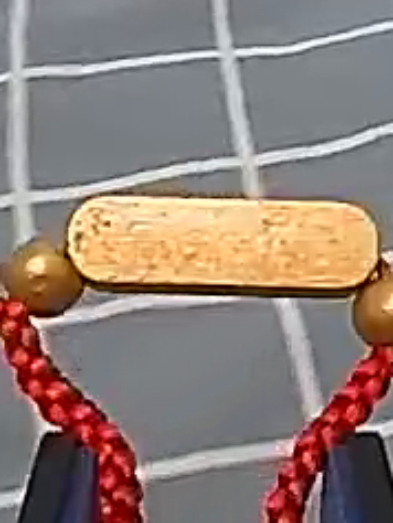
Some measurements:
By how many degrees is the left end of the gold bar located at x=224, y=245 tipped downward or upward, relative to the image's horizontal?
Upward by 1°
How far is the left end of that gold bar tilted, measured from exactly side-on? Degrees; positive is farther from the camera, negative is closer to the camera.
-2
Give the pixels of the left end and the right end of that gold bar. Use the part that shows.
x=67, y=241 and x=381, y=248
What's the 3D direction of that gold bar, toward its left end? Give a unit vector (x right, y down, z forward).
(-1.00, -0.02, -0.01)
